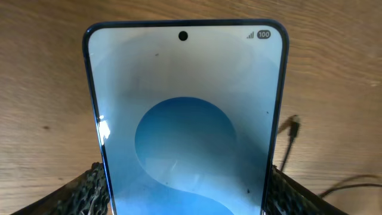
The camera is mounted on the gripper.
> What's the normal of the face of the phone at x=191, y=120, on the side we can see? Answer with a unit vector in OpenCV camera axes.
(-0.01, 0.30, -0.95)
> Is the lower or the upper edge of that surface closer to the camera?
The upper edge
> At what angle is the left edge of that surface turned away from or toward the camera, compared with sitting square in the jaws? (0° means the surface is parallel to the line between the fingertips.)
Away from the camera by 1°
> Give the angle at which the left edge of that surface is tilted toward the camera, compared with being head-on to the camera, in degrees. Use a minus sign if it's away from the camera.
-1
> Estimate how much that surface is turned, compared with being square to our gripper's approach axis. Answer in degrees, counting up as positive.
8
